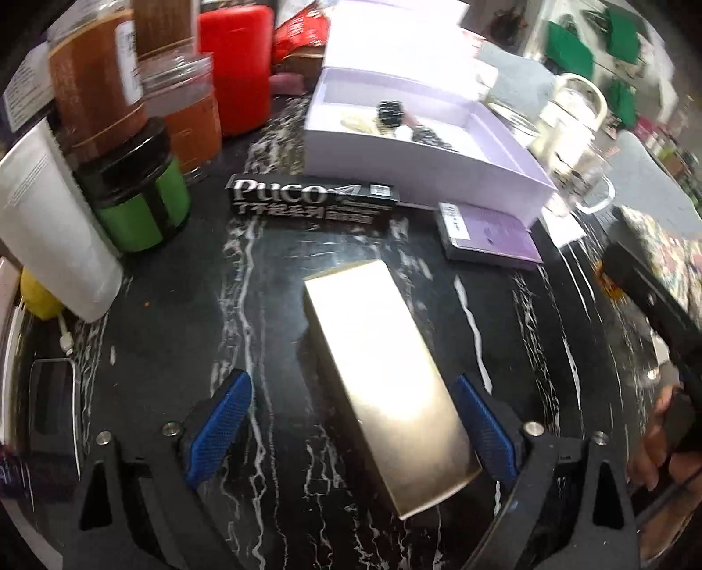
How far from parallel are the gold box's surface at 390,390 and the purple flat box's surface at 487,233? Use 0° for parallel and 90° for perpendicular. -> 3°
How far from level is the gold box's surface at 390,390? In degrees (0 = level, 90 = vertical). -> 4°
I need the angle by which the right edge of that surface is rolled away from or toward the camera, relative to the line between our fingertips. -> Away by 5°
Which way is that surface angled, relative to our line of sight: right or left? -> Right
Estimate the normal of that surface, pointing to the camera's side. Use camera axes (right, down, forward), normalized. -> [0.10, -0.48, -0.87]
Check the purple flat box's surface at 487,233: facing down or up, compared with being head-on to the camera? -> Up
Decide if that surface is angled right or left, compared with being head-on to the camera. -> Right
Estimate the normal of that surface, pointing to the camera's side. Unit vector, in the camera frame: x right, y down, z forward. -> [0.13, -0.52, -0.85]
